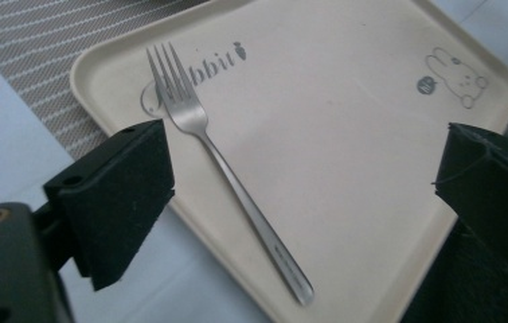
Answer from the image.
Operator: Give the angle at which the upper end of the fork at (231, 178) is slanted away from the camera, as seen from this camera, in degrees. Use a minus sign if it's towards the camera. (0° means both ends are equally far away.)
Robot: 20
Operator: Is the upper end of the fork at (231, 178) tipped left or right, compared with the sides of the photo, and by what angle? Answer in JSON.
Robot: {"direction": "left", "degrees": 33}
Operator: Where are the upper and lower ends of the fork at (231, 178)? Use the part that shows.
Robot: (146, 49) and (312, 301)
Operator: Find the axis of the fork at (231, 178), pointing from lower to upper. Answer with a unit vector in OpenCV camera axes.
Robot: x=-0.54, y=-0.79, z=0.27
